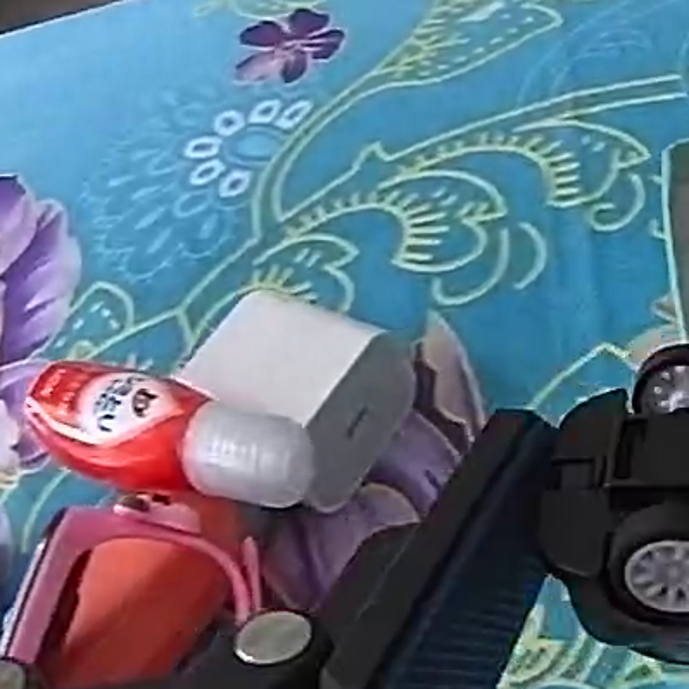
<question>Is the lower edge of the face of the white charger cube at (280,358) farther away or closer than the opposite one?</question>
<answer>closer</answer>
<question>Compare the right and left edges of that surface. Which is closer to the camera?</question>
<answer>the right edge</answer>
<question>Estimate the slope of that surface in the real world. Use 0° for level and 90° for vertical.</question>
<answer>1°</answer>
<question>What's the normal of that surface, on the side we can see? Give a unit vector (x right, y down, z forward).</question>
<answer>[-0.34, -0.65, -0.68]</answer>
